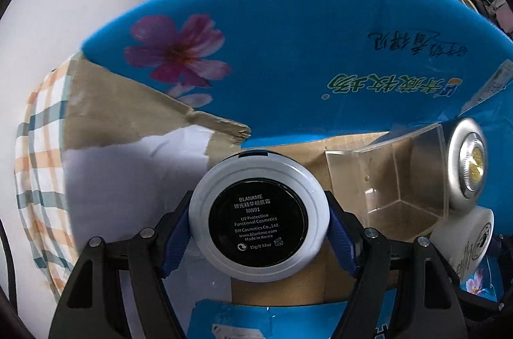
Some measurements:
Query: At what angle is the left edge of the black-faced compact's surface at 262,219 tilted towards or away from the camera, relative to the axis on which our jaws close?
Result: 3° away
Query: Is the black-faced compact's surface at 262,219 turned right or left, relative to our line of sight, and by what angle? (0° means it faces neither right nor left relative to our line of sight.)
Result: 1° left
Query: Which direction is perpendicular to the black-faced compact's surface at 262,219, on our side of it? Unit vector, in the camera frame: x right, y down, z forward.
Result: x=-0.05, y=0.04, z=-1.00
